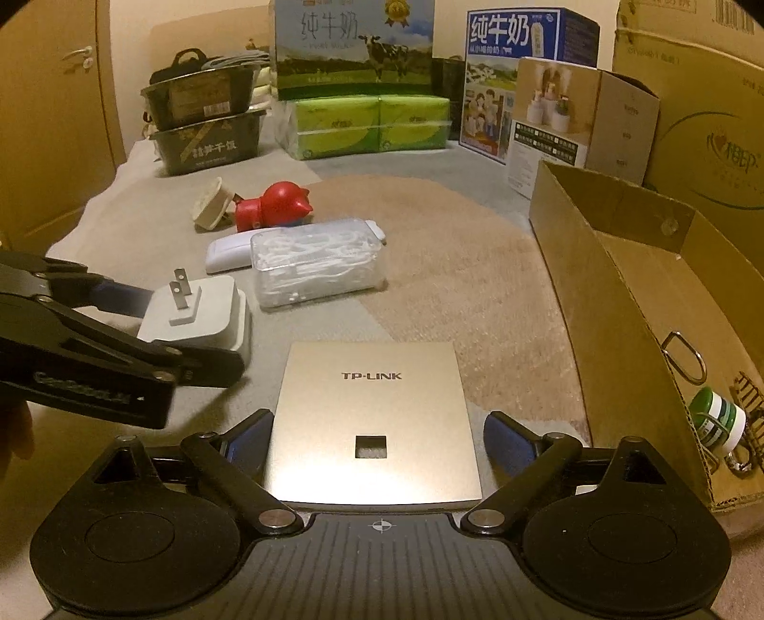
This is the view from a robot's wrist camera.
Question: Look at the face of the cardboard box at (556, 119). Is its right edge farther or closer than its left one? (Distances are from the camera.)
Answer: closer

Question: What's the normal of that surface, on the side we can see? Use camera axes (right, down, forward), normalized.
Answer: x=-0.94, y=0.19, z=-0.28

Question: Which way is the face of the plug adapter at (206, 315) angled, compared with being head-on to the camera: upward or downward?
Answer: up

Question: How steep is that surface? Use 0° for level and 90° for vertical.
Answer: 1 degree

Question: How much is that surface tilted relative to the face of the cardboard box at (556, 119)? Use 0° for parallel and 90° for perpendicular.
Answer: 90 degrees

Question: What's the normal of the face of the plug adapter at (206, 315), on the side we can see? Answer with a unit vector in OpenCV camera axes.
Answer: x=0.03, y=-0.77, z=-0.64

